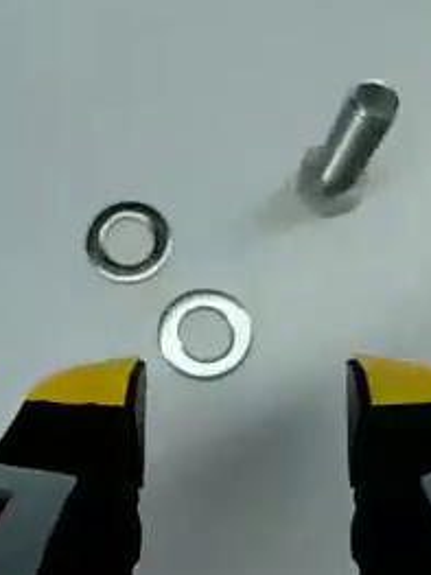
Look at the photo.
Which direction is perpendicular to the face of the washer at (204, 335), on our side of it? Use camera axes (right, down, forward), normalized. x=0.04, y=-0.24, z=-0.97
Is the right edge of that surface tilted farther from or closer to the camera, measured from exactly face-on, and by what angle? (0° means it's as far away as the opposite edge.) farther from the camera by 1 degree
